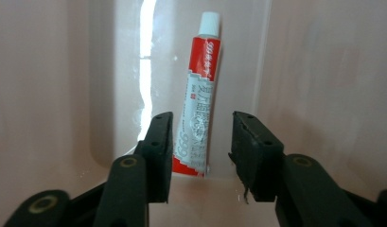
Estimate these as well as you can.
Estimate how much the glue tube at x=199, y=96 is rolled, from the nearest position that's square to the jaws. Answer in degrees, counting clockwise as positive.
8
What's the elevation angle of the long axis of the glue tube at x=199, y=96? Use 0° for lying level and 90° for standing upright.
1°
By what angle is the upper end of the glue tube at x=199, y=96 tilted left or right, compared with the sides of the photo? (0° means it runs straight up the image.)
right by 8°
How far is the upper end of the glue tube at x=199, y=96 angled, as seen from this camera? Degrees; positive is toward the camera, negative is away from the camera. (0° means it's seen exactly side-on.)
8
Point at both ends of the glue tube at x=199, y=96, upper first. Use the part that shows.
x=211, y=11 and x=187, y=175
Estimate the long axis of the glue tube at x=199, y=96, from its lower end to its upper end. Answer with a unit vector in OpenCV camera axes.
x=0.14, y=-0.97, z=-0.20
